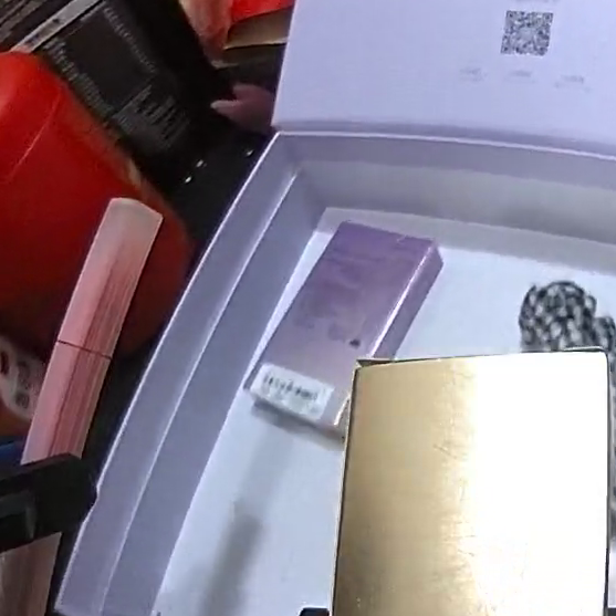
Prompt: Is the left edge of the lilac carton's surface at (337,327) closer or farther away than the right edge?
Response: farther away

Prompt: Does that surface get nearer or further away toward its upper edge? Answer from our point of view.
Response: further away

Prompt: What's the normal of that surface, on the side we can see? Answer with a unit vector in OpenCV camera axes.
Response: (-0.40, -0.50, -0.77)

